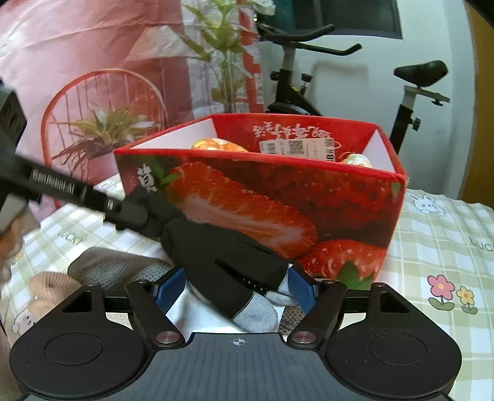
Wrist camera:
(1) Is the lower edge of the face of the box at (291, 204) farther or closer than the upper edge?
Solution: farther
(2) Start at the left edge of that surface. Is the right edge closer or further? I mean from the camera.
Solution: closer
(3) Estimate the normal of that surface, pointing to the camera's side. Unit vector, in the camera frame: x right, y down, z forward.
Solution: (-0.44, 0.45, -0.78)
